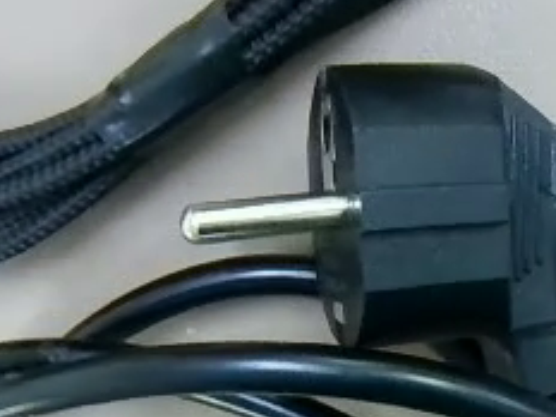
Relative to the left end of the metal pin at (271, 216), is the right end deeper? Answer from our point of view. No
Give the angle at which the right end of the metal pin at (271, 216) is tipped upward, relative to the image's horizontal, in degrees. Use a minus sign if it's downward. 5
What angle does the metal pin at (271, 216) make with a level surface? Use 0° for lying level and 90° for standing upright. 9 degrees
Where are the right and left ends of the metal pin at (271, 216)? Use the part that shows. (360, 208) and (182, 225)
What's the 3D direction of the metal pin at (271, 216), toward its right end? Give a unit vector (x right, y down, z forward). (0.90, -0.07, -0.44)
